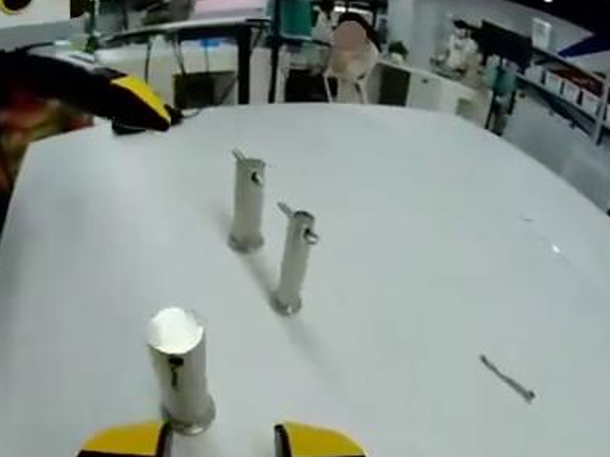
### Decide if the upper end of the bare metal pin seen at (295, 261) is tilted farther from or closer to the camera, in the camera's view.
closer

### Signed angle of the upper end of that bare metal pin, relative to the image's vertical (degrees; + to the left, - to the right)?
-12

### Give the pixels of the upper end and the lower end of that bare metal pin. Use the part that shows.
(306, 208) and (282, 314)

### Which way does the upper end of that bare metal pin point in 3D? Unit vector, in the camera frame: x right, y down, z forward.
x=0.18, y=-0.81, z=-0.56

